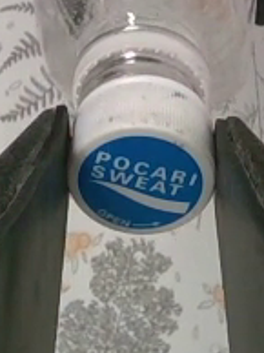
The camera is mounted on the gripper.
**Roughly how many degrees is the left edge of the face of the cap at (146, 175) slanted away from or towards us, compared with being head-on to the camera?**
Away by 2 degrees.

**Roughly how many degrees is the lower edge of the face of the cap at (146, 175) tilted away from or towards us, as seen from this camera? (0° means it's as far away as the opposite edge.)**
Away by 41 degrees.

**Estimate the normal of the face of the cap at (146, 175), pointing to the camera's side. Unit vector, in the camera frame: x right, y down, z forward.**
(-0.04, 0.65, -0.76)

